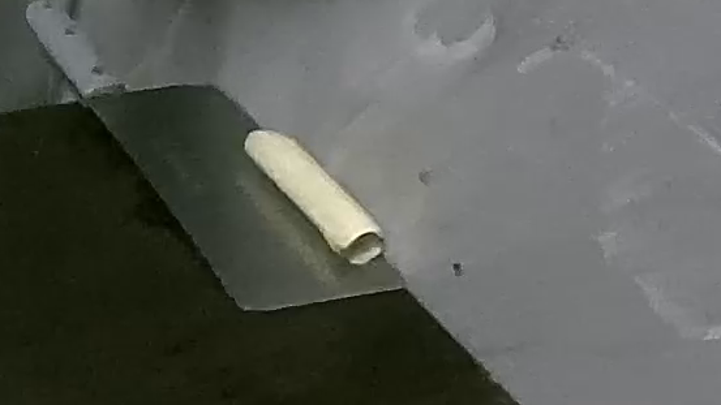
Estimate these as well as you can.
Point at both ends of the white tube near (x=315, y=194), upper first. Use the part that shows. (x=253, y=130) and (x=376, y=257)
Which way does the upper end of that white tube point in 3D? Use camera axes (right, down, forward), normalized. [-0.59, -0.60, 0.54]
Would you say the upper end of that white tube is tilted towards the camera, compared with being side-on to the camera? Nope.
